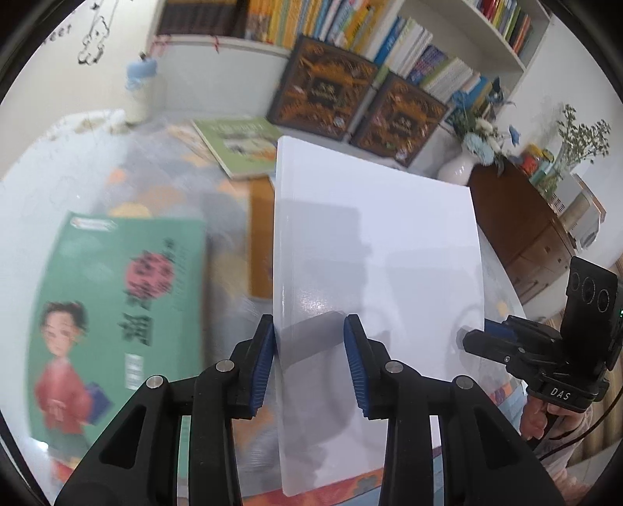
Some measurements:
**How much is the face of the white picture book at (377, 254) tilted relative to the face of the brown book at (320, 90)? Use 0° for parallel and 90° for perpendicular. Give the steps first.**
Normal (right, down, forward): x=0.23, y=-0.15, z=-0.96
Other normal: x=0.16, y=0.80, z=-0.58
Result: 62 deg

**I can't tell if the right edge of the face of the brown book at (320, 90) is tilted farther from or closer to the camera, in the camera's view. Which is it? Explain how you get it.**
Normal (right, down, forward): x=0.16, y=0.80, z=-0.58
Result: farther from the camera

